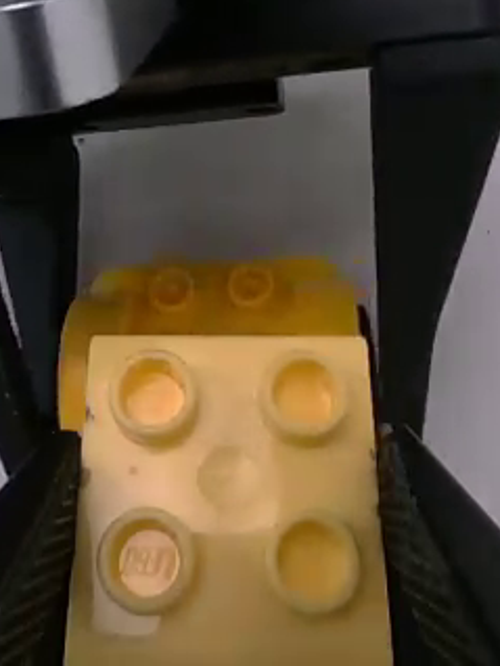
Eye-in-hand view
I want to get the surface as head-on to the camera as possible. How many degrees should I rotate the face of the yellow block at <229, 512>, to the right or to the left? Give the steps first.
Normal (right, down, forward): [0.02, -0.33, -0.94]
Result: 0°

